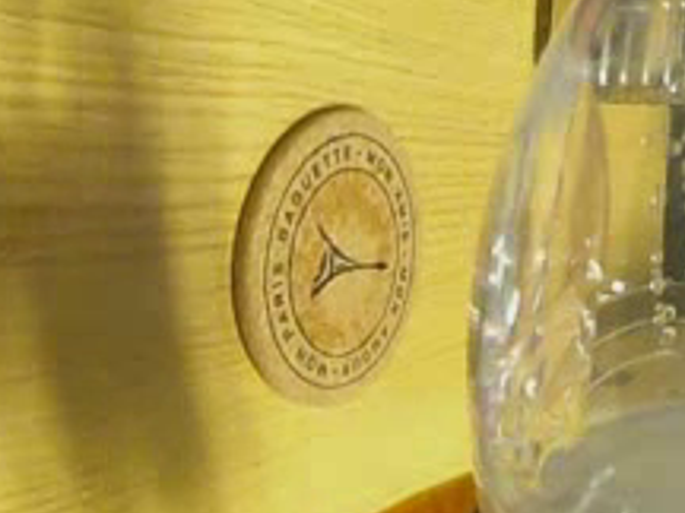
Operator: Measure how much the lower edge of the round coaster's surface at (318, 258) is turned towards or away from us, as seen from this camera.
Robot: 8 degrees away.
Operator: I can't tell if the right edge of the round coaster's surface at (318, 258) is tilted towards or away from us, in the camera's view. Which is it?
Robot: Away.
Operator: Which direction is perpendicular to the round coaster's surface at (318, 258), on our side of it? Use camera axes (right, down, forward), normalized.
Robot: x=0.84, y=0.07, z=-0.53
